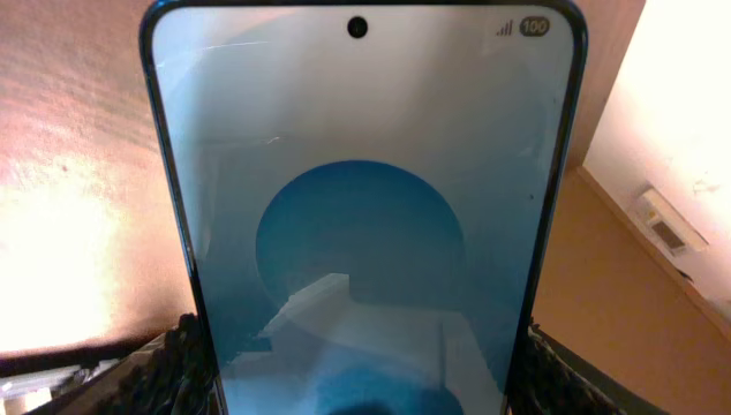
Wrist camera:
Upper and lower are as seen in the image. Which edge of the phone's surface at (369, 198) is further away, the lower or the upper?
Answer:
The lower edge
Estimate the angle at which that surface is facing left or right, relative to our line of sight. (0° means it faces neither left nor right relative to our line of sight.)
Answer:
Left by 2°
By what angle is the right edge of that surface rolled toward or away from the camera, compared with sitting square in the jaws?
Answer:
Toward the camera by 1°
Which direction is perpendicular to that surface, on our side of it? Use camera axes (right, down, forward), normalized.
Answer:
[-0.04, 0.38, -0.92]
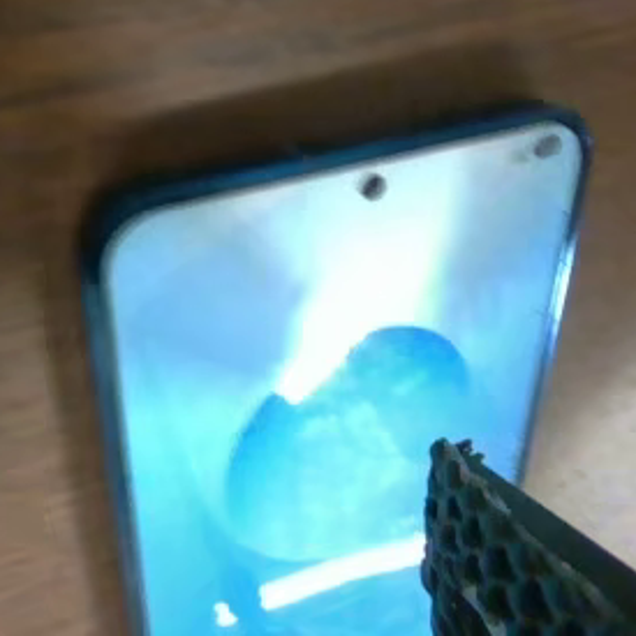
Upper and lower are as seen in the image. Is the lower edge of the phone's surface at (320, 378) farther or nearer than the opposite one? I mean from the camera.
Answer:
Farther
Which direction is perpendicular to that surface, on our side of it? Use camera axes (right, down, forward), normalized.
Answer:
[0.48, 0.52, -0.71]
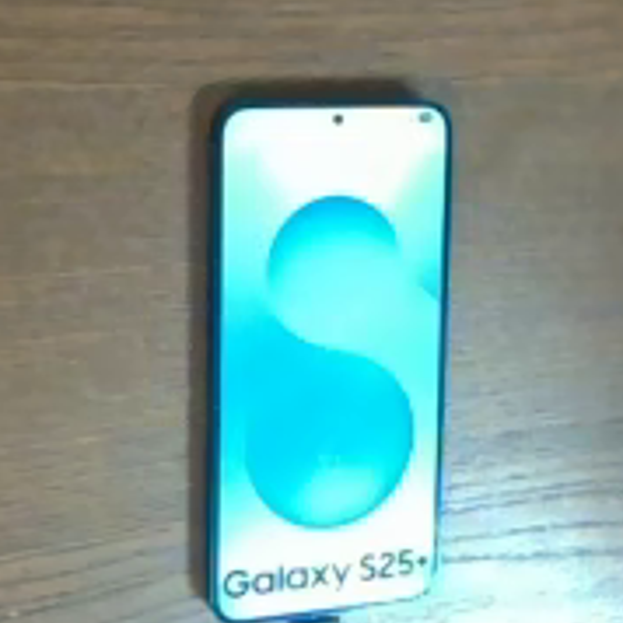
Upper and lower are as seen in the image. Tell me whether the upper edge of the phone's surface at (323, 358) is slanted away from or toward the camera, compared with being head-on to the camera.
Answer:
Toward the camera
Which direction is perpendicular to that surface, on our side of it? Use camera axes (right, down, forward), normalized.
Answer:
[0.38, 0.22, -0.90]
